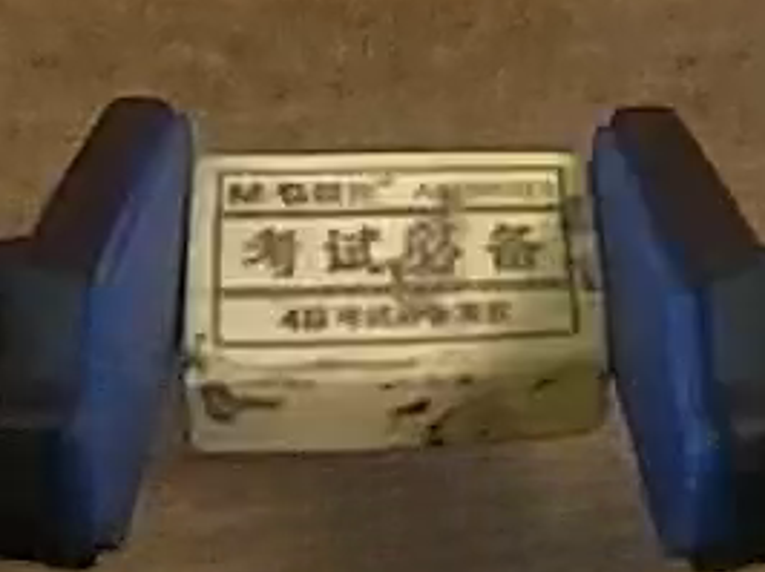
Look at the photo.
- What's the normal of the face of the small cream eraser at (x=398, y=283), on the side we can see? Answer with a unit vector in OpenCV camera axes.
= x=0.04, y=-0.64, z=-0.77
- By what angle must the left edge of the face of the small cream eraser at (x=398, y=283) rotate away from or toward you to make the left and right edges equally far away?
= turn it 3° away from me
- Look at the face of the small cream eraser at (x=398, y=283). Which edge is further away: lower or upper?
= the upper edge
